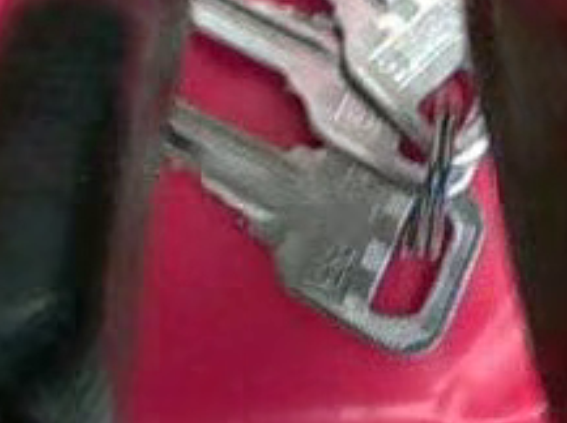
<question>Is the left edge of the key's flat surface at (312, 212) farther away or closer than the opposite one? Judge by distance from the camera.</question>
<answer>closer</answer>
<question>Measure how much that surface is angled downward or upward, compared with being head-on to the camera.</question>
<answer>upward by 26 degrees</answer>
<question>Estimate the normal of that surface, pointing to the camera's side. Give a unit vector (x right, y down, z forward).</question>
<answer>x=0.38, y=-0.40, z=-0.84</answer>
